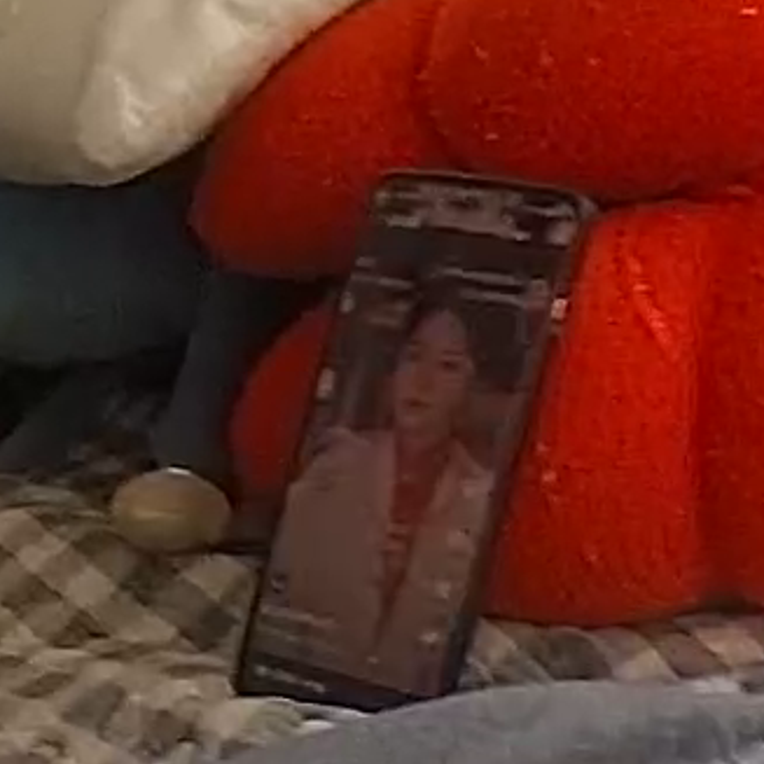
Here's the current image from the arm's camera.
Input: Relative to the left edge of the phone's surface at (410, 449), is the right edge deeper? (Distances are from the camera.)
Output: Nope
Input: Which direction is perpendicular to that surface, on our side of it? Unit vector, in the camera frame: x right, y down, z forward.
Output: [-0.56, -0.22, -0.80]
